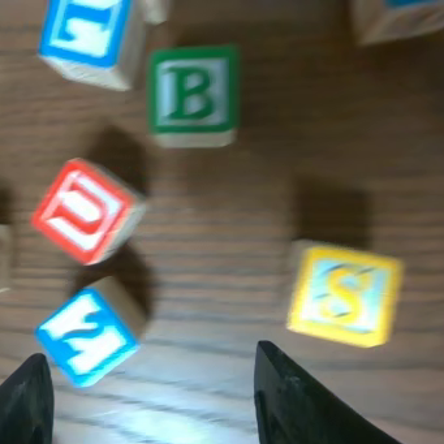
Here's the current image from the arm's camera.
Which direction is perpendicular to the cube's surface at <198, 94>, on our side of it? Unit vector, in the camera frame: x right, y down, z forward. [0.01, 0.04, -1.00]
